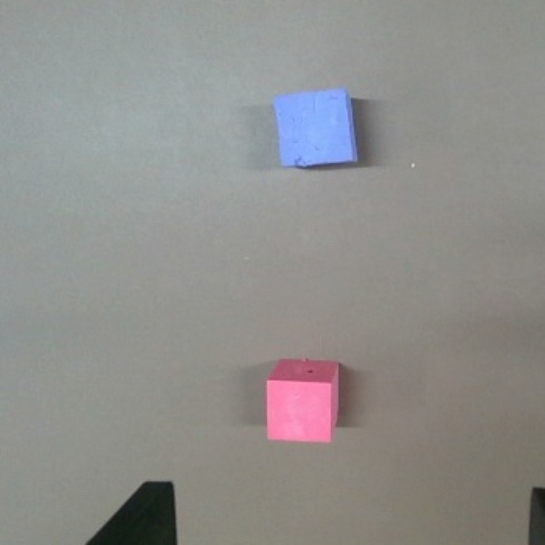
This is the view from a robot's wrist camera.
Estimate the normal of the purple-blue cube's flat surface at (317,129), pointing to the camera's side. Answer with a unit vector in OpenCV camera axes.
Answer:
(-0.20, 0.16, -0.97)
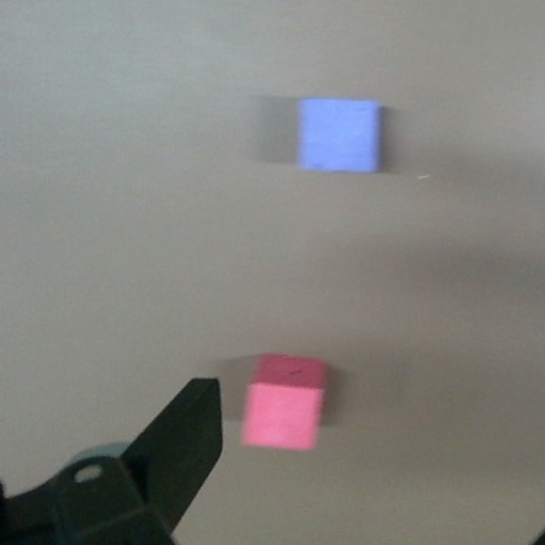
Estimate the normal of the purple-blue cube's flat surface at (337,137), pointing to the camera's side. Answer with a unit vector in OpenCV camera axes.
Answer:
(-0.09, 0.26, -0.96)
